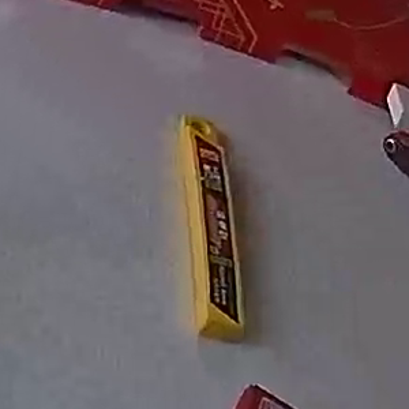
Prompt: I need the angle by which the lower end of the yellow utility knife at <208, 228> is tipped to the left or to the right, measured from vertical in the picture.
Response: 6 deg right

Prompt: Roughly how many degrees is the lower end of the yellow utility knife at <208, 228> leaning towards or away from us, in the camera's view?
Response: 44 deg towards

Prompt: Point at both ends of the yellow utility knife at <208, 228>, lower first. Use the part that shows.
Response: <217, 342> and <193, 115>

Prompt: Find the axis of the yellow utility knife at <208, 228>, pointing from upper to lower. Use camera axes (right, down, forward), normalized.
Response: x=0.07, y=0.71, z=-0.70

